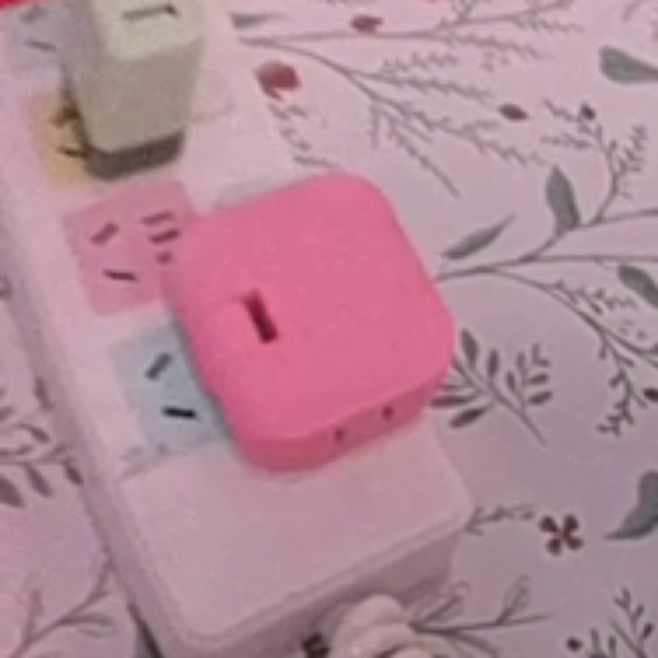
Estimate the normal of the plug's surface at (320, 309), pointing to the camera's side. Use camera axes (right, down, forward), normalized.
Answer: [0.06, -0.50, -0.86]
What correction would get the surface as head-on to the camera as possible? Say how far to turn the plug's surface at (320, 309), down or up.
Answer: Turn it 31 degrees down
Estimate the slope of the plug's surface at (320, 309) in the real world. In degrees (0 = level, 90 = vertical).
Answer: 8 degrees
